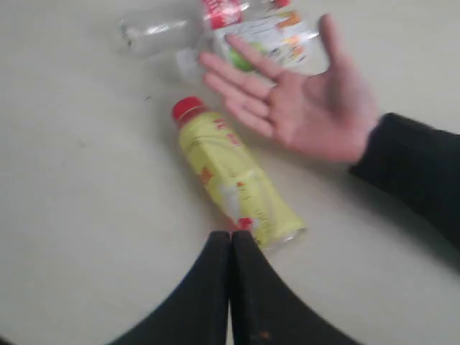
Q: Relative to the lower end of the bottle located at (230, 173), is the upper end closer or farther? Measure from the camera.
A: Farther
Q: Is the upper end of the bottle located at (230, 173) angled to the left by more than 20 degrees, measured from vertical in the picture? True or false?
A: True
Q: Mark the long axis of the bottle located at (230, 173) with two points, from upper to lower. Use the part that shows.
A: (178, 102) and (284, 246)
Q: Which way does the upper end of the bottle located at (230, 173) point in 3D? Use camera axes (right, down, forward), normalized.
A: [-0.54, -0.73, 0.42]
